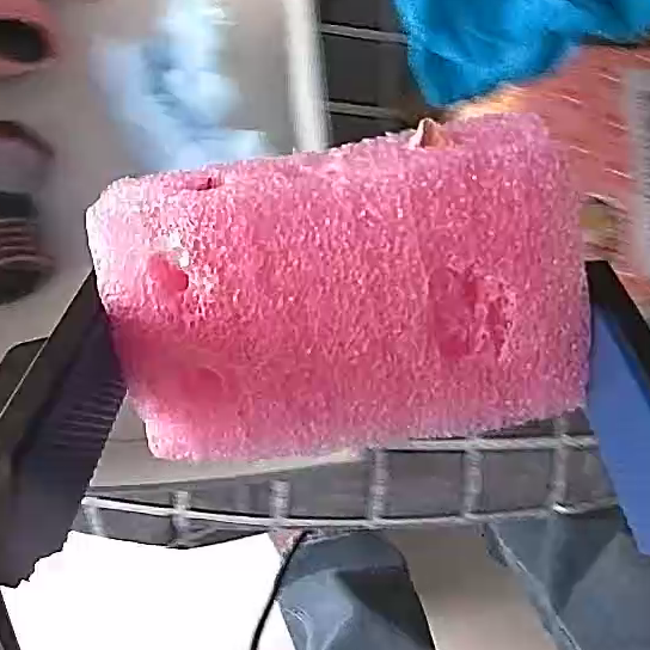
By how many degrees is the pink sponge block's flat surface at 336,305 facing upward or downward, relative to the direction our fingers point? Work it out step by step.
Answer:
Normal (right, down, forward): [-0.03, 0.34, -0.94]
Fingers: [0.02, -0.56, 0.83]
Result: Up by 14 deg.
